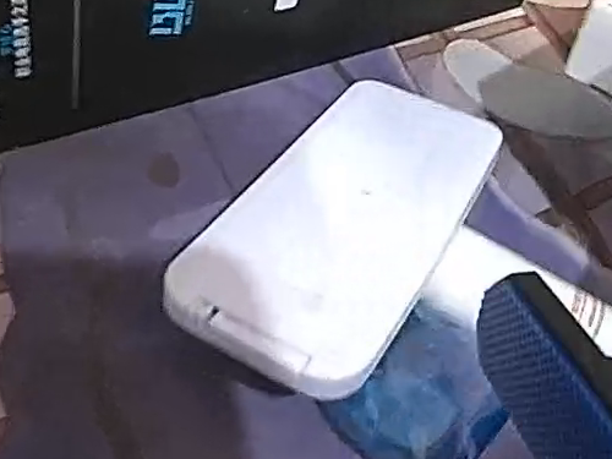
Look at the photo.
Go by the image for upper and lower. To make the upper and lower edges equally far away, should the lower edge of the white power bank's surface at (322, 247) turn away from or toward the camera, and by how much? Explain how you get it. Normal (right, down, forward): x=0.08, y=-0.72, z=-0.69
Result: turn it away from the camera by 45°
